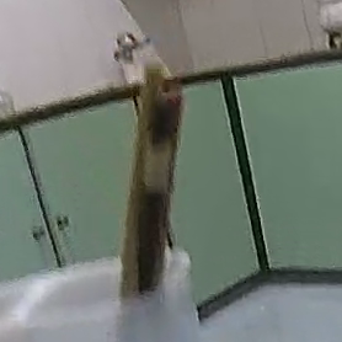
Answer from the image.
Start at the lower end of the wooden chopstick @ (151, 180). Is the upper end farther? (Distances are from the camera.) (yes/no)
no
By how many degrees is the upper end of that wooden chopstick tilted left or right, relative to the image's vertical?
right by 6°
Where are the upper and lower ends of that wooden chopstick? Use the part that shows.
(164, 63) and (141, 298)
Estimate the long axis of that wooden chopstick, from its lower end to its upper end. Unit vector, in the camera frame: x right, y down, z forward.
x=0.08, y=-0.86, z=-0.50
